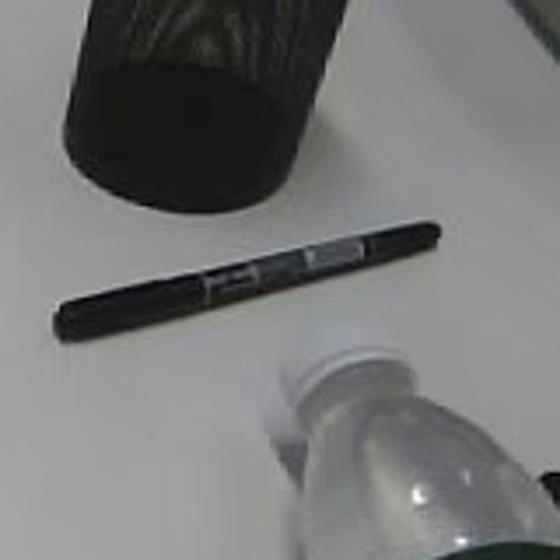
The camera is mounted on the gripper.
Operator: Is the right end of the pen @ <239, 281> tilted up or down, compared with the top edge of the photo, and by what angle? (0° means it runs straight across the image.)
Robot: 14° up
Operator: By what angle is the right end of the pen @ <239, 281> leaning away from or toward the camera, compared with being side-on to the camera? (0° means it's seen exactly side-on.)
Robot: 34° away
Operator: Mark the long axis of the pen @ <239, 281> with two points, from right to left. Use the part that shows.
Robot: <440, 233> and <53, 326>
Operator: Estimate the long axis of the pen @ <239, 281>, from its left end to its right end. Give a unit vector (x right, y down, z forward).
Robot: (0.80, -0.18, 0.57)
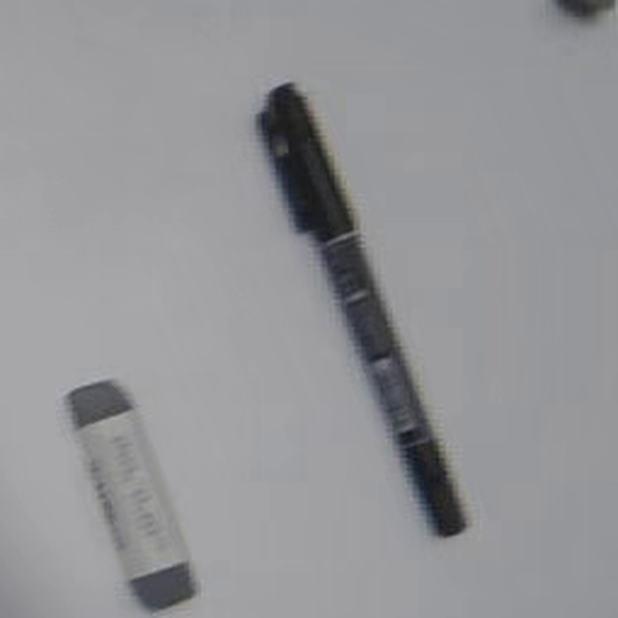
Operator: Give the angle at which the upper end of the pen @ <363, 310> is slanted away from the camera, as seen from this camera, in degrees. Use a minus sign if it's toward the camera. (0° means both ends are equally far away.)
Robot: 4
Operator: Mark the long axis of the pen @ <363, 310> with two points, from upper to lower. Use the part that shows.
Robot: <275, 89> and <454, 534>
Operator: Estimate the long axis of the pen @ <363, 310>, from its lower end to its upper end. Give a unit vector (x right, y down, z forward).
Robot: (-0.37, -0.93, 0.09)
